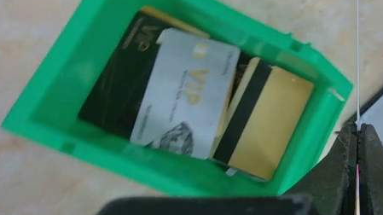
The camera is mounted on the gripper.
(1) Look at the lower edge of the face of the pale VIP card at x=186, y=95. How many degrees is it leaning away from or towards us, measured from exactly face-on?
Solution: 4 degrees towards
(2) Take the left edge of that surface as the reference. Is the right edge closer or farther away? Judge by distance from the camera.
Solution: closer
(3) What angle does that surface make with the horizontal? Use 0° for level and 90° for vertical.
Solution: 2 degrees
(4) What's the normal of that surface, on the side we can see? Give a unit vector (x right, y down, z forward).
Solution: [-0.20, -0.05, -0.98]
